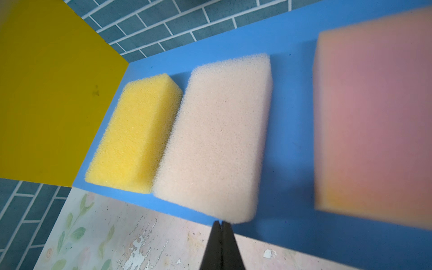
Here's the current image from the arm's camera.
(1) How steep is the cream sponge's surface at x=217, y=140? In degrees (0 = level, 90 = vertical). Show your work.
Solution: Normal (right, down, forward): [-0.42, -0.41, -0.81]
Up: [-0.41, -0.42, -0.81]
Result: 1 degree
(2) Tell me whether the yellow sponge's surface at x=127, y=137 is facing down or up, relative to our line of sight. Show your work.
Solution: Normal (right, down, forward): [-0.42, -0.41, -0.81]
Result: up
